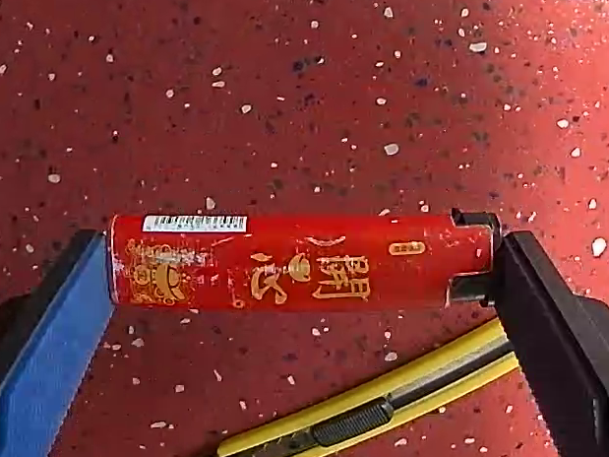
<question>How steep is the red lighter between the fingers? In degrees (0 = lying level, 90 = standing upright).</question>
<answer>5°</answer>
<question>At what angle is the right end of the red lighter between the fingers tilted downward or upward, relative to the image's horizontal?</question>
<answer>0°</answer>
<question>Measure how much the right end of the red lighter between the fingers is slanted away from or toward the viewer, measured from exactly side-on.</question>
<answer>away from the viewer by 1°</answer>
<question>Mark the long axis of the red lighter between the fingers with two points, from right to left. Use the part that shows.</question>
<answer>(499,260) and (107,259)</answer>
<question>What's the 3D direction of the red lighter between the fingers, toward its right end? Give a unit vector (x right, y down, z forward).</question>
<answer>[1.00, 0.00, 0.01]</answer>
